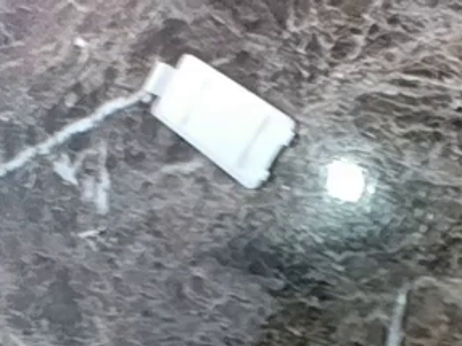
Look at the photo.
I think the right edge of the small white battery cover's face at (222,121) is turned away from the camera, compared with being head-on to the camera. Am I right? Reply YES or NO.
NO
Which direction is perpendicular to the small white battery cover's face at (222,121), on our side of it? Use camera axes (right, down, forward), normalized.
(-0.62, -0.18, -0.76)
